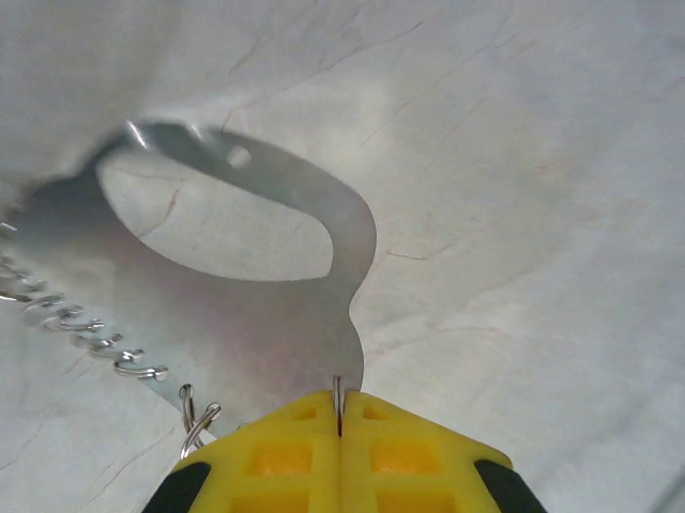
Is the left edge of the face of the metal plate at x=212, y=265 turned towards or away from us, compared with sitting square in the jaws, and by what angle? 6° towards
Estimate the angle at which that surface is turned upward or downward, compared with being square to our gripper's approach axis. 29° up
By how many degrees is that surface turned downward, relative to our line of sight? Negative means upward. -2
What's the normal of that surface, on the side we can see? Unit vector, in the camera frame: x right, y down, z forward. [0.12, -0.06, -0.99]
